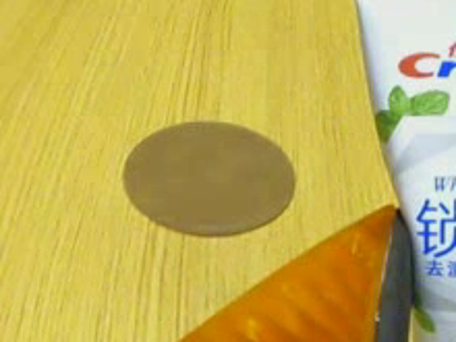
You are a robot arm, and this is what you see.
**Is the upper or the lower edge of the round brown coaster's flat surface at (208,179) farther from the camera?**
the upper edge

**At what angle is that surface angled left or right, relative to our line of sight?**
0 deg

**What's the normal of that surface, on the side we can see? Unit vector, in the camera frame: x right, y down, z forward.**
[0.02, -0.67, -0.74]

